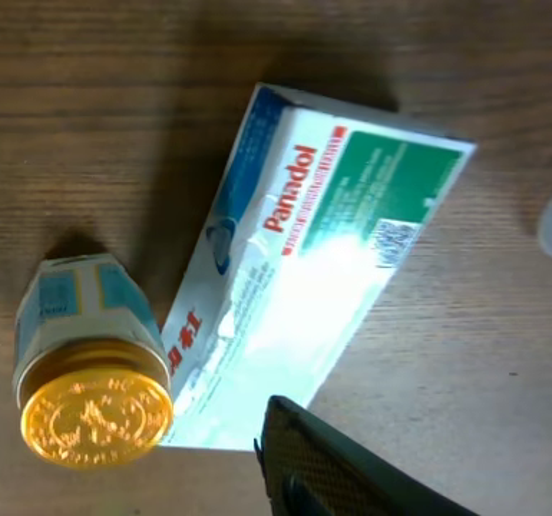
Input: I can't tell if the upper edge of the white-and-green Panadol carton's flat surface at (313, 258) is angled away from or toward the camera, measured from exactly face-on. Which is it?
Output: Toward
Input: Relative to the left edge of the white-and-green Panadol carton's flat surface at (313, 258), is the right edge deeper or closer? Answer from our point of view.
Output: Deeper
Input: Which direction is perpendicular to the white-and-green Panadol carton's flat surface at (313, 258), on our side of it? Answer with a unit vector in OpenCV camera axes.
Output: (0.40, 0.53, -0.75)
